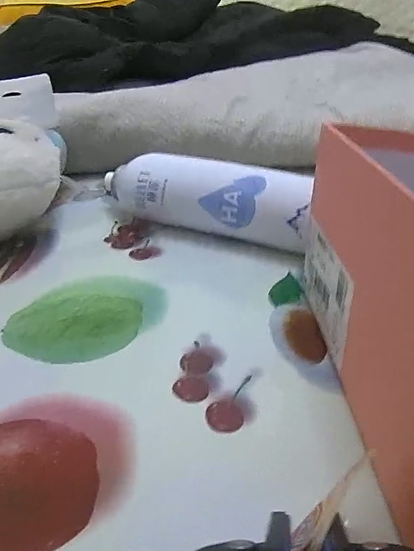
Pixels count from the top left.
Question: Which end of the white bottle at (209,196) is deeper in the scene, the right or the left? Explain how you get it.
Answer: Ends: right (313,219); left (104,179)
Axis, left to right (right, down, forward): (0.88, 0.25, -0.41)
Result: the left end

